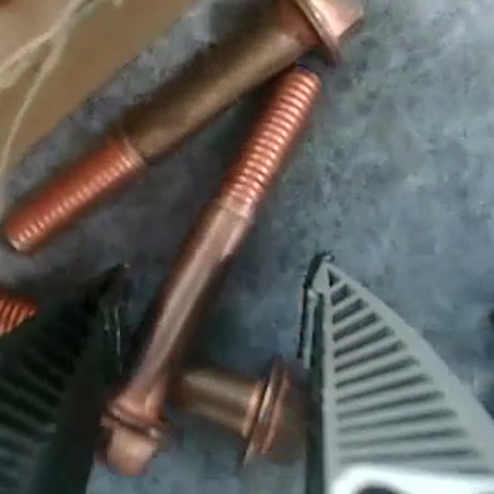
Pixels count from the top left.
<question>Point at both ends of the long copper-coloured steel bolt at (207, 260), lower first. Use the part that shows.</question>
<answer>(105, 463) and (303, 68)</answer>
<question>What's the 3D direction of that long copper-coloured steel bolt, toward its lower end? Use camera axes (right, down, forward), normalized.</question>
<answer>(-0.44, 0.89, -0.14)</answer>
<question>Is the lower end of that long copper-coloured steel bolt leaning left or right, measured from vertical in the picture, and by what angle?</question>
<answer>left by 27 degrees</answer>
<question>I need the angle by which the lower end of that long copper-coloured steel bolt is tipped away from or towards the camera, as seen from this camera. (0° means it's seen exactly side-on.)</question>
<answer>towards by 6 degrees</answer>
